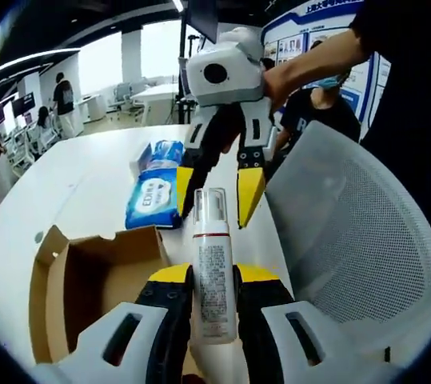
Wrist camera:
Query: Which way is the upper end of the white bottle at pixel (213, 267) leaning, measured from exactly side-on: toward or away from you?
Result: Away.
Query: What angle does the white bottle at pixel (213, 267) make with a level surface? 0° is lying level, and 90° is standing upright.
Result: 15 degrees.
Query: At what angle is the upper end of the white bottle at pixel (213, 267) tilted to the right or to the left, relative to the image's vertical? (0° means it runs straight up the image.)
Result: 2 degrees left.
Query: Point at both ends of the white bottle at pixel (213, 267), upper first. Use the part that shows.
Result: (210, 188) and (216, 343)
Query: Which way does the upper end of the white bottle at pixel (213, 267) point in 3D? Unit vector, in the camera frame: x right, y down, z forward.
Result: (-0.04, -0.83, 0.56)
